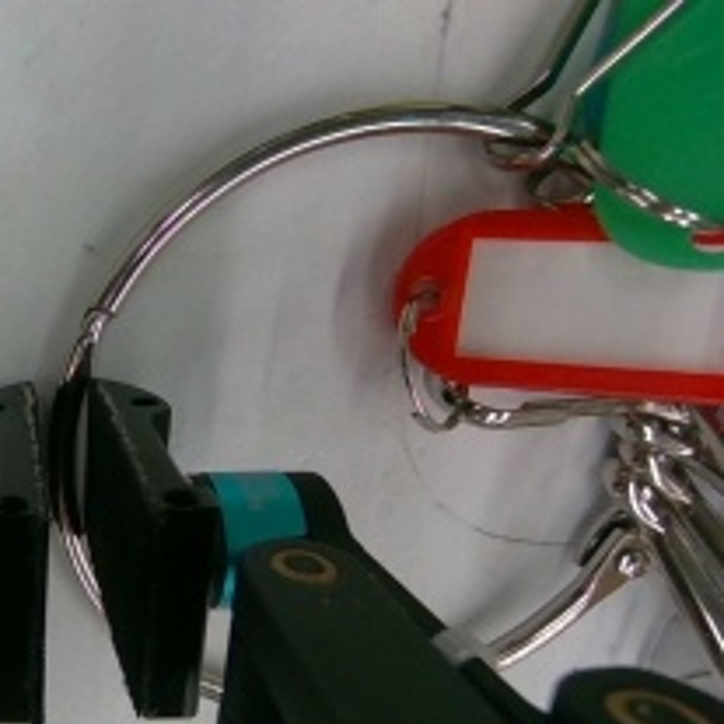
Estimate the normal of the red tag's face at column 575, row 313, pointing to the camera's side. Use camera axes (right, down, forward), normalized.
[0.19, 0.09, -0.98]
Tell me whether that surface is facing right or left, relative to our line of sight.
right
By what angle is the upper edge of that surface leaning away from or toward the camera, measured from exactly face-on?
3° toward
